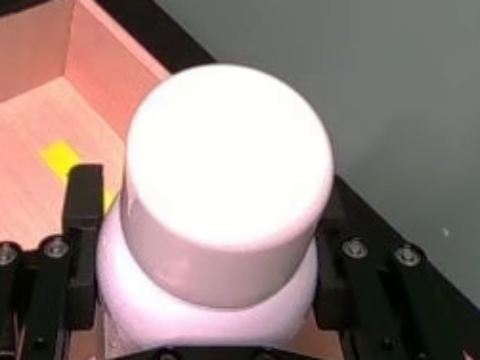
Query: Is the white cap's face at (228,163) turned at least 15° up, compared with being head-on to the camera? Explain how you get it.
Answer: Normal (right, down, forward): (0.10, -0.55, -0.83)
Result: Yes
